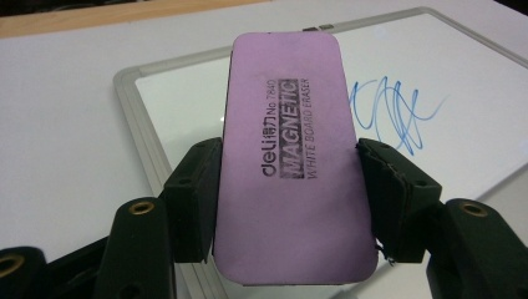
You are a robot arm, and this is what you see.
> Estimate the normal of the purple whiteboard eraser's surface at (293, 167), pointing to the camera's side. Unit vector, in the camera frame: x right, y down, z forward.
[0.00, -0.43, -0.90]
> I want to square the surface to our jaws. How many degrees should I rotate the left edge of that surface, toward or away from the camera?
0 degrees
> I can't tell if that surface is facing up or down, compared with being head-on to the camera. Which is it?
up
